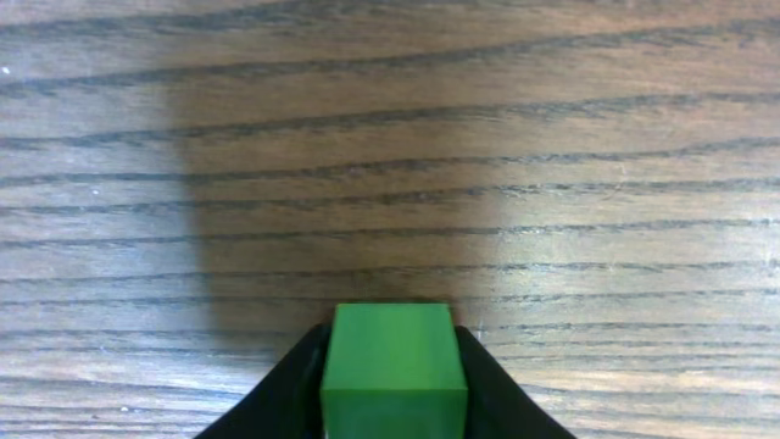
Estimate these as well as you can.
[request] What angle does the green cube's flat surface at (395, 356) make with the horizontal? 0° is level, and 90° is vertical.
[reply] 81°
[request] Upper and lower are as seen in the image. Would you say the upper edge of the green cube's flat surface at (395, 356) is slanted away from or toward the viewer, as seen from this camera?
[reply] Away
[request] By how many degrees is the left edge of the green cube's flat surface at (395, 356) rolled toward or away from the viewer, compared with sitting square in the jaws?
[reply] 0°
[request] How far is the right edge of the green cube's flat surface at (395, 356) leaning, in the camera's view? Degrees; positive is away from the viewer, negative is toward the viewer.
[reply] 2
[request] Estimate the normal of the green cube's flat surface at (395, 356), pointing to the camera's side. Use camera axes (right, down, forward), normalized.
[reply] (0.01, -0.88, -0.48)
